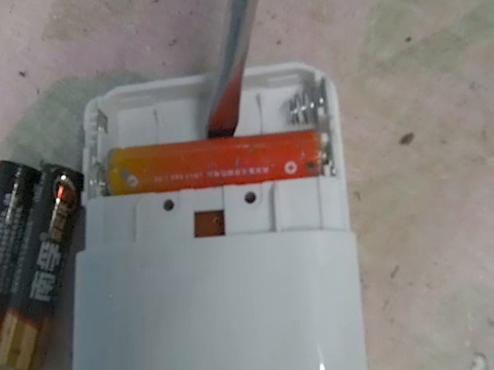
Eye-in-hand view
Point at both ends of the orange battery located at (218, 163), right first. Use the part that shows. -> (329, 152) and (106, 175)
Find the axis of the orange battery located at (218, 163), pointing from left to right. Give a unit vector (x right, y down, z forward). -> [1.00, -0.09, -0.01]
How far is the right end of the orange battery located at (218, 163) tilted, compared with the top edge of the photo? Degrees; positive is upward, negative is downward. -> 6
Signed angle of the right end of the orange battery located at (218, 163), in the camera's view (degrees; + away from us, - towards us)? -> -4
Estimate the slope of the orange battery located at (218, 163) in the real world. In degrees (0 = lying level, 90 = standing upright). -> 11°
